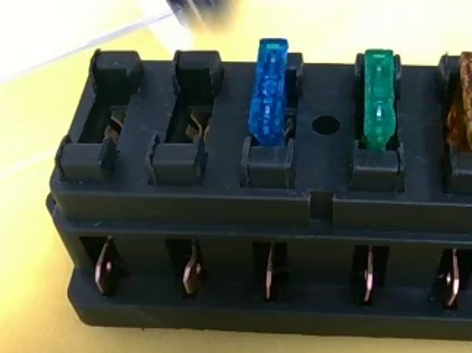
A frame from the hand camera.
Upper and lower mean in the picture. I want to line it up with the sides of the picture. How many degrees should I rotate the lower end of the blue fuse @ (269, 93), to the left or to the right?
turn it 5 degrees right

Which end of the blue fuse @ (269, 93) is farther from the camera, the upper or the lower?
upper

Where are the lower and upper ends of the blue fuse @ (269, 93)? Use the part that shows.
(264, 145) and (273, 37)

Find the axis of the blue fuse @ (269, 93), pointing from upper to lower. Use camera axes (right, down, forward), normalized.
(-0.10, 0.79, -0.61)

